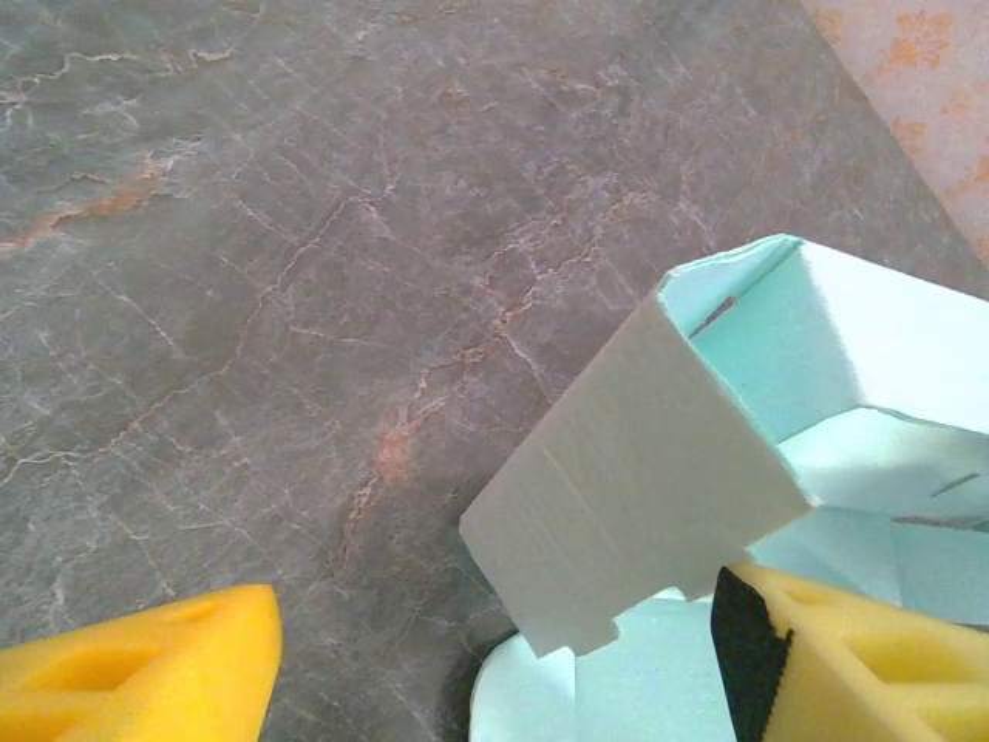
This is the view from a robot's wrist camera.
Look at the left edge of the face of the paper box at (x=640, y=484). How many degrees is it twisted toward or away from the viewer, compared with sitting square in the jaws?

away by 51 deg

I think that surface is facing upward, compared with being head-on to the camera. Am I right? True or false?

false

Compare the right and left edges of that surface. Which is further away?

left

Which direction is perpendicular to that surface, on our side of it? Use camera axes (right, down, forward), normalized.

[-0.78, 0.24, -0.58]

